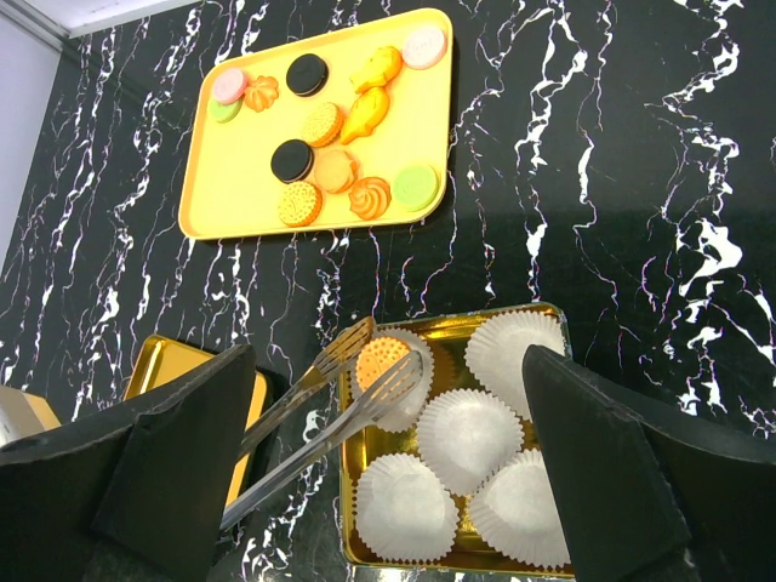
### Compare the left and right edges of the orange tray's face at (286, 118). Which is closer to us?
the right edge

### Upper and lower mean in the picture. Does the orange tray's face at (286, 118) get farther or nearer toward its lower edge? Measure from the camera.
nearer

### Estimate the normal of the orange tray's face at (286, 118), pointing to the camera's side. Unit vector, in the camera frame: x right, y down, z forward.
x=-0.40, y=-0.23, z=-0.89

